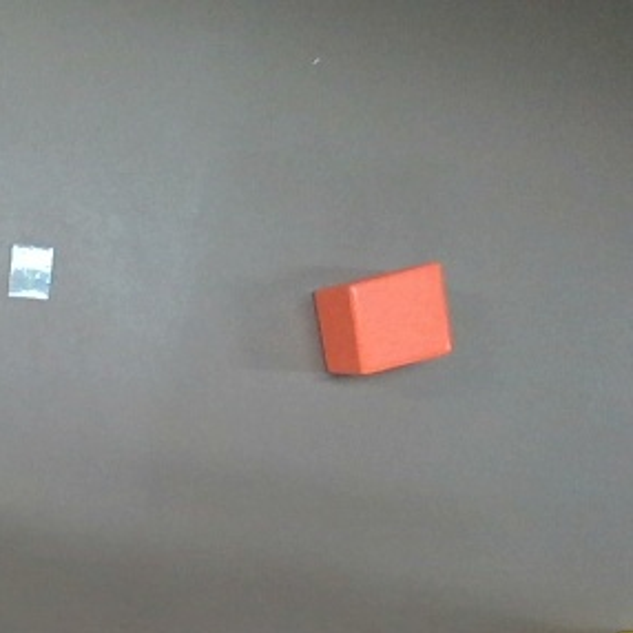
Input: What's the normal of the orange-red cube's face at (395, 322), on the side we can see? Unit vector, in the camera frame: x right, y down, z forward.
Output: (0.41, -0.01, -0.91)
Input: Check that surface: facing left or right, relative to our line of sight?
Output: right
